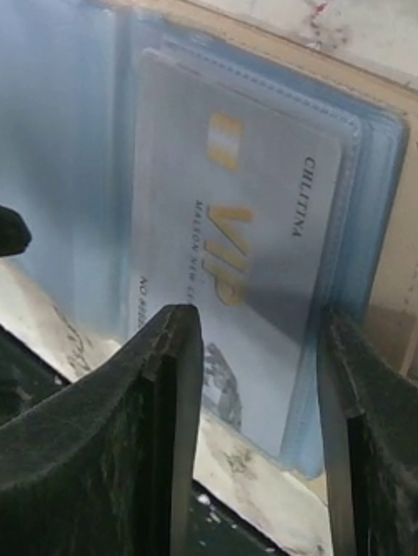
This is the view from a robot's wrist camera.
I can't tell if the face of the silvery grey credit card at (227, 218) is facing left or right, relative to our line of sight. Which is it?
Left
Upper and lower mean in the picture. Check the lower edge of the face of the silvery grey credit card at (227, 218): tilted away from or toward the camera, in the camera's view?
Away
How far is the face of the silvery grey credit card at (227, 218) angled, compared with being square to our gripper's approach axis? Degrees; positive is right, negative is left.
-40
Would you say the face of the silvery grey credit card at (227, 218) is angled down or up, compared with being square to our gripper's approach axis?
Up
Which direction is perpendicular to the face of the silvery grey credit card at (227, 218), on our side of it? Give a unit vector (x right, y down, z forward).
[-0.67, 0.37, -0.64]
